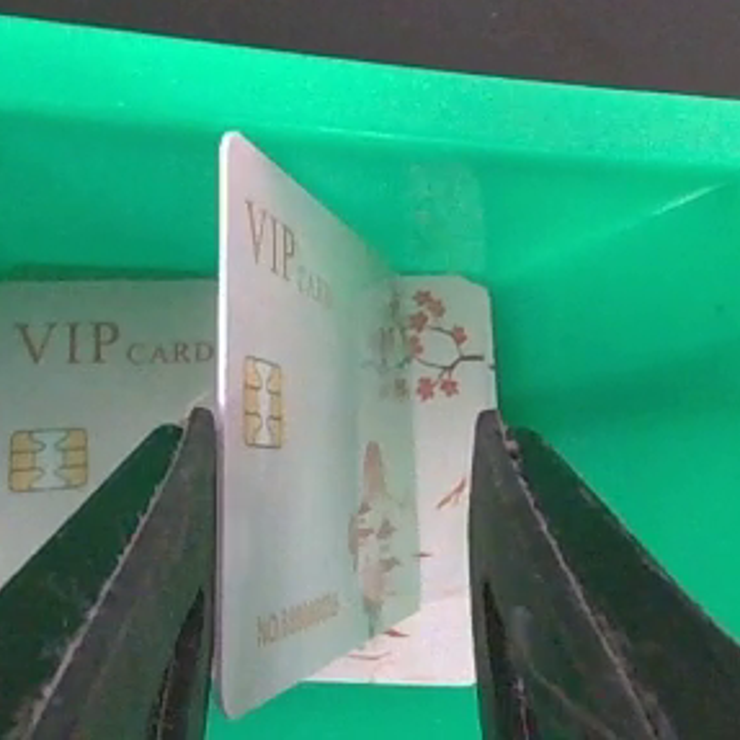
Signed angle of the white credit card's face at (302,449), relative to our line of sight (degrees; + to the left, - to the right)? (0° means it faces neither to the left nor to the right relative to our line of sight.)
-73
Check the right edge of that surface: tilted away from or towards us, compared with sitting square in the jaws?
away from us
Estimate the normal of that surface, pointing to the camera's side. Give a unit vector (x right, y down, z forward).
x=0.97, y=-0.08, z=-0.23
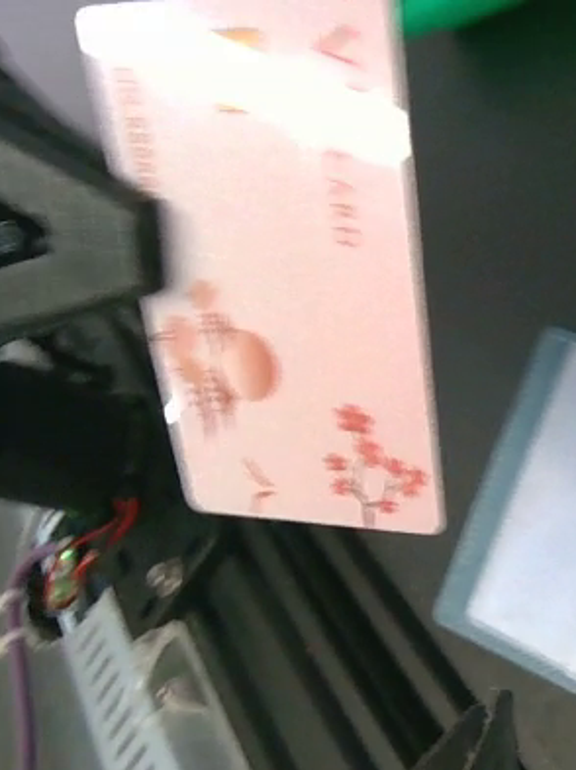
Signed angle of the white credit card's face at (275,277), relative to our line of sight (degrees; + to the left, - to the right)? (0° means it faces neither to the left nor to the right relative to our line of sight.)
35
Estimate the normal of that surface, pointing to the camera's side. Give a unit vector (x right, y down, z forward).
x=-0.56, y=0.25, z=-0.79
